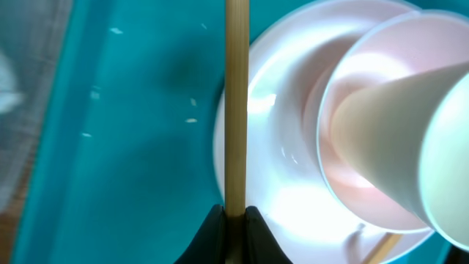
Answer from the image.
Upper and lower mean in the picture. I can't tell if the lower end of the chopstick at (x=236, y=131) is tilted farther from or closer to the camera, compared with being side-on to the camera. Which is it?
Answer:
farther from the camera
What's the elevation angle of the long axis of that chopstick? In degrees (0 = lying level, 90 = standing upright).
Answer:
3 degrees
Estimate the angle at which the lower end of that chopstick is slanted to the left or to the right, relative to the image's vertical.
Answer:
to the left by 1 degree
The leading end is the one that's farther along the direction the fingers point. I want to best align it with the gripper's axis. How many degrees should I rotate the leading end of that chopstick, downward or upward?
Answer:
turn it downward by 74 degrees
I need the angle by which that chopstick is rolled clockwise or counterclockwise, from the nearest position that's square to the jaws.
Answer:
0 degrees
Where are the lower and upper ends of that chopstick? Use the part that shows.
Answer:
(x=235, y=263) and (x=237, y=0)
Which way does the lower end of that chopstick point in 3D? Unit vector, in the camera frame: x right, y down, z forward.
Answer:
x=-0.01, y=0.98, z=0.18
